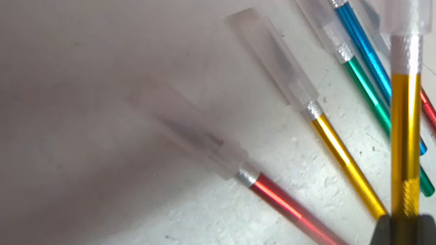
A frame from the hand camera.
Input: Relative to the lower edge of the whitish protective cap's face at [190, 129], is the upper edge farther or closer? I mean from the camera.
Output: closer
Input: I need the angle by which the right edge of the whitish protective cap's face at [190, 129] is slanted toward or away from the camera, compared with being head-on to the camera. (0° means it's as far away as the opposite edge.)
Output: 4° away from the camera
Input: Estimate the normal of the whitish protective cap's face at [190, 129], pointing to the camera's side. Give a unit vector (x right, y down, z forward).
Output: (0.13, 0.16, -0.98)
